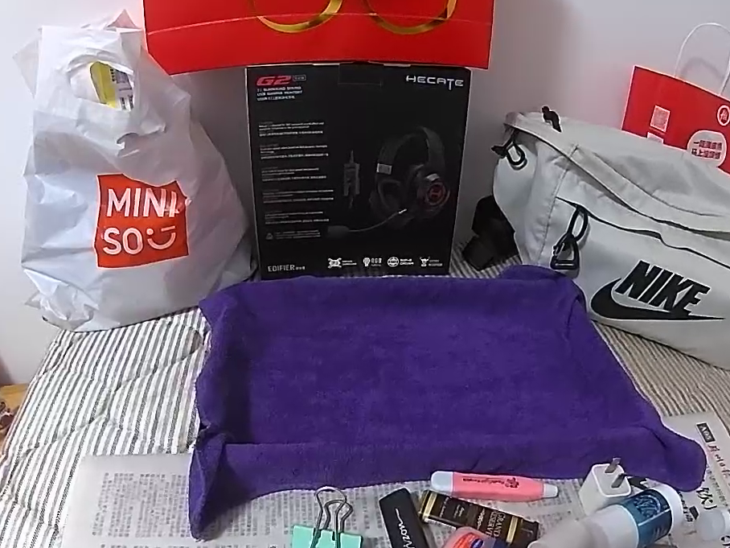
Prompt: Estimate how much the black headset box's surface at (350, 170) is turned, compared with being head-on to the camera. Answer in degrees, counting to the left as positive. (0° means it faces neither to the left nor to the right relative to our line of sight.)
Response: -5

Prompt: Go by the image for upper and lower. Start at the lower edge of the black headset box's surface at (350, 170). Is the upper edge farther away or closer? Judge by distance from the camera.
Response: closer

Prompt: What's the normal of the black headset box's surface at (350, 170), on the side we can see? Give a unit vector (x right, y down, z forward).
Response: x=0.12, y=0.48, z=-0.87

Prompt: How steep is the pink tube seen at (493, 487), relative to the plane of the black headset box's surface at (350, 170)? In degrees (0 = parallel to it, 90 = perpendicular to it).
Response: 11 degrees

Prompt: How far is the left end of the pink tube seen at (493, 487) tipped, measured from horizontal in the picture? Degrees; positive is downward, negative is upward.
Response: -4

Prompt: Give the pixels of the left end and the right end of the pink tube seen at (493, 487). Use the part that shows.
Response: (429, 482) and (557, 492)

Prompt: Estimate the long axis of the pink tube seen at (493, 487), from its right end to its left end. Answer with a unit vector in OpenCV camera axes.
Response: x=-1.00, y=-0.08, z=0.04

